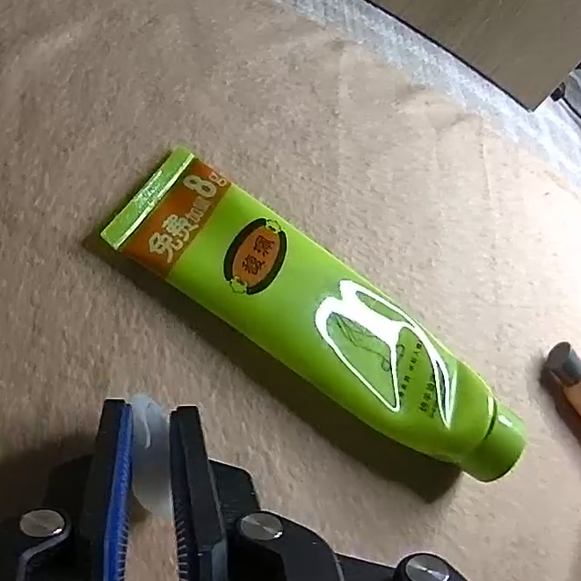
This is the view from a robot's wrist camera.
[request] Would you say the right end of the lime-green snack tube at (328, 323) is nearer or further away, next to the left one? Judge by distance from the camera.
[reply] further away
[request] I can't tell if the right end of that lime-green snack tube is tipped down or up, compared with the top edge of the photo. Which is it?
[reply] down
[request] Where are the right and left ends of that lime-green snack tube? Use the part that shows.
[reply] (510, 469) and (137, 183)
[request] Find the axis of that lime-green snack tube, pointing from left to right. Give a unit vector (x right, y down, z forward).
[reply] x=0.79, y=0.59, z=0.14
